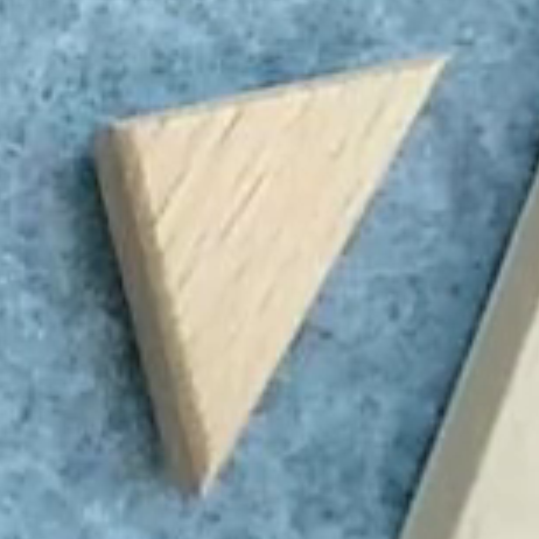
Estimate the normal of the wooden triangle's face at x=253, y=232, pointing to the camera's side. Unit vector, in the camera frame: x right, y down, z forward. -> (0.46, -0.08, -0.88)
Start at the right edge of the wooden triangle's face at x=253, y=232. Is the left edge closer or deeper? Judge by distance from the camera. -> closer
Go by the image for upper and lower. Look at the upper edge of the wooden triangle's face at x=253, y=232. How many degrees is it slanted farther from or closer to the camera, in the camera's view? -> farther by 7 degrees
